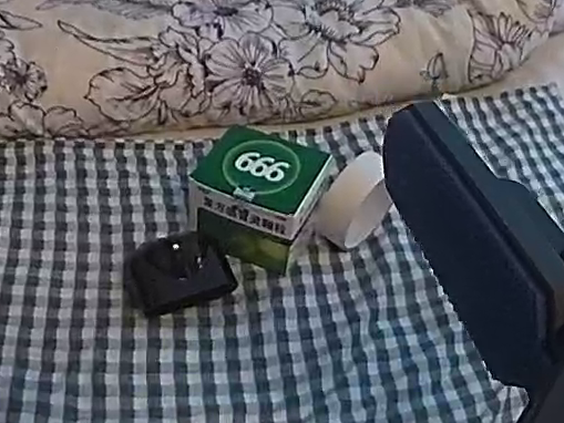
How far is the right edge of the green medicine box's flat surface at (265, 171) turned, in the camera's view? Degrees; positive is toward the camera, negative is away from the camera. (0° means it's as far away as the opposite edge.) -2
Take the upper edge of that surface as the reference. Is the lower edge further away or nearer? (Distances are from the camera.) nearer
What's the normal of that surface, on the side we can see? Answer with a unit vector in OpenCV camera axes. [0.05, -0.65, -0.76]
